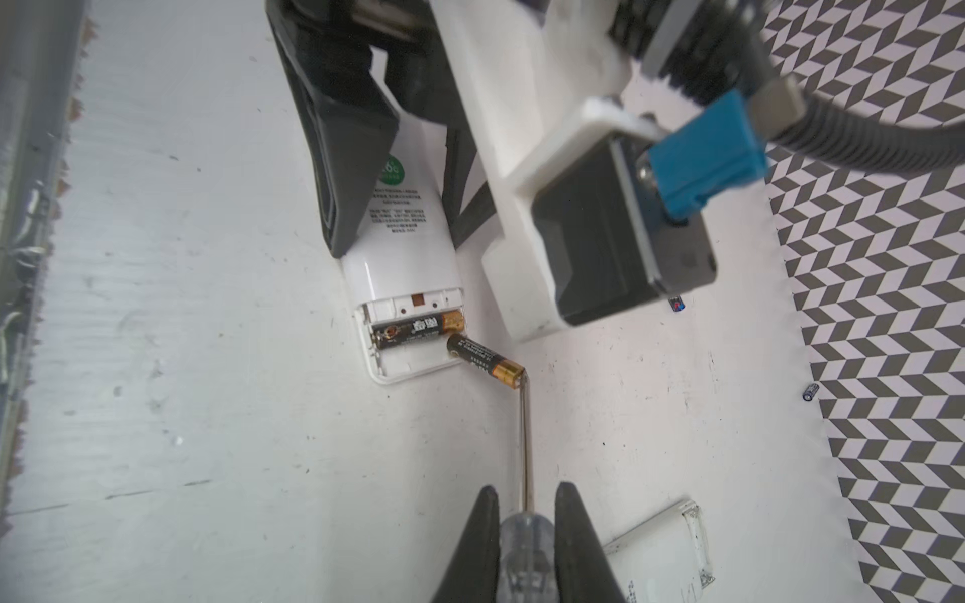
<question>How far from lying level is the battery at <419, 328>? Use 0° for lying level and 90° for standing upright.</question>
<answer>3 deg.</answer>
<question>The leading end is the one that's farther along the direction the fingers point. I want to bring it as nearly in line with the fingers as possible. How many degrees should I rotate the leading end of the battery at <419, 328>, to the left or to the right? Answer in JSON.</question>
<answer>{"turn": "left", "degrees": 54}</answer>
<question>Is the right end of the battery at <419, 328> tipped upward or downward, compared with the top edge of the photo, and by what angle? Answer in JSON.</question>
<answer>{"direction": "up", "degrees": 14}</answer>
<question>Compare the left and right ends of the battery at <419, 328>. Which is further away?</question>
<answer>The right end.</answer>
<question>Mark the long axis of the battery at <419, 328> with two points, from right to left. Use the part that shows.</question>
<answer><464, 318> and <372, 340></answer>
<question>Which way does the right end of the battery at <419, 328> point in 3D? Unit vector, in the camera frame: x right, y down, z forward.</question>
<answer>[0.85, -0.18, 0.49]</answer>
